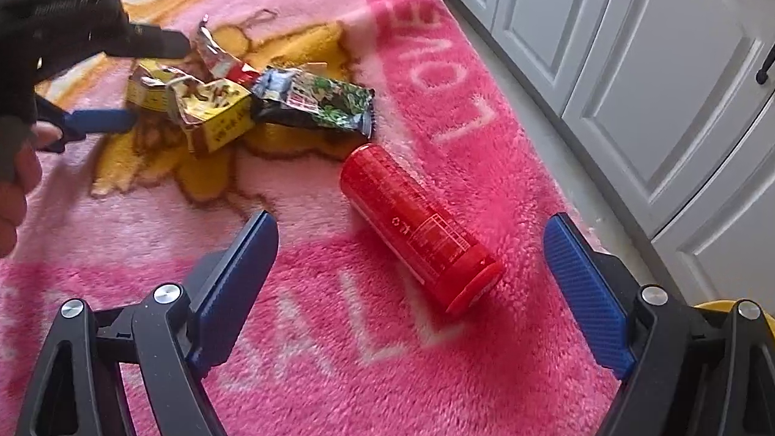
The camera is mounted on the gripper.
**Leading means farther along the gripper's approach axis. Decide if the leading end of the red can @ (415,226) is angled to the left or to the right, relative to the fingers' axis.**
to the left

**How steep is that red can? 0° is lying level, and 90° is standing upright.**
2°

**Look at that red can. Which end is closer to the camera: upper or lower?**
the lower end

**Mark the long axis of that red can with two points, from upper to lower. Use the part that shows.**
(351,154) and (481,296)

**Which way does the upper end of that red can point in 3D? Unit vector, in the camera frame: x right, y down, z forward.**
[-0.59, -0.69, 0.42]

